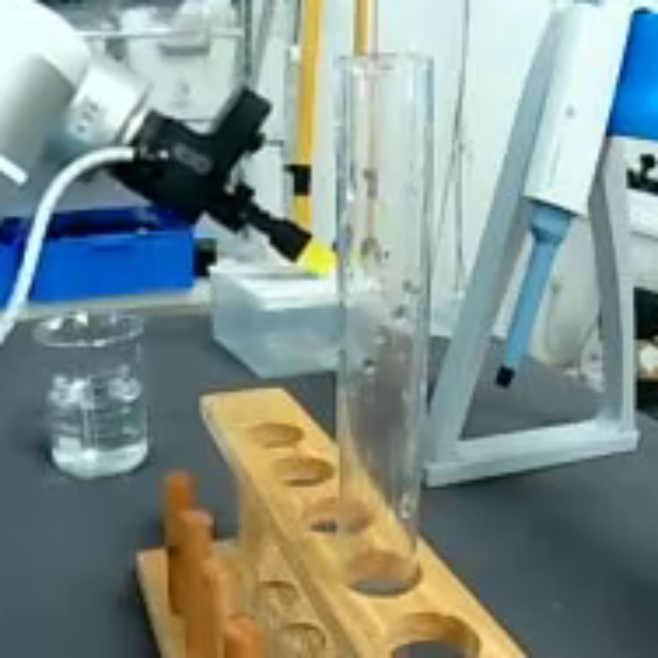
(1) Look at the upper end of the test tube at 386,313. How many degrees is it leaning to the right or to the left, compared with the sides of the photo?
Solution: 0°.
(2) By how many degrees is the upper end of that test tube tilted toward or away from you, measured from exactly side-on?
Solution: Toward me by 18°.
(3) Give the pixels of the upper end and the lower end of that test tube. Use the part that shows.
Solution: 384,53 and 380,574
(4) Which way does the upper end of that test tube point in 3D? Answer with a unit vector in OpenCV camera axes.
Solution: [-0.02, -0.96, -0.29]
